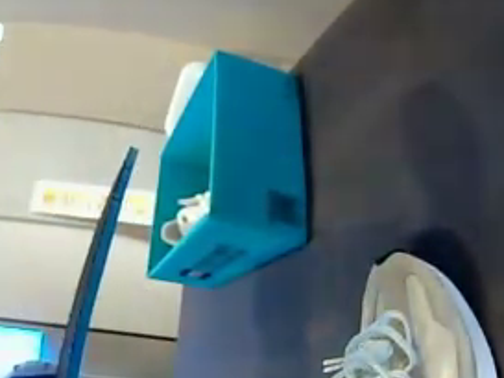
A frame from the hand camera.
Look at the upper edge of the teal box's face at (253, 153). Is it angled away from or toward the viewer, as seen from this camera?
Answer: away from the viewer
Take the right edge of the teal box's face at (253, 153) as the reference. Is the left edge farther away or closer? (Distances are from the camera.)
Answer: closer
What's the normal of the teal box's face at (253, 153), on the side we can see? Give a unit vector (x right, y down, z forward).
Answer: (0.46, -0.41, -0.79)
